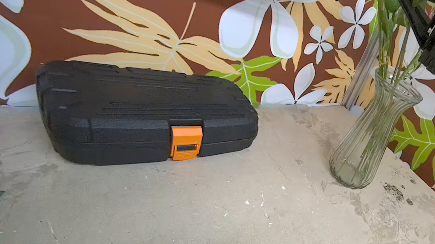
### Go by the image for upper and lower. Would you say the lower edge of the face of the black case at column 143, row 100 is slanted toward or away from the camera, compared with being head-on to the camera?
toward

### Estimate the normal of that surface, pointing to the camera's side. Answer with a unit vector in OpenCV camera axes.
[0.17, -0.81, -0.56]

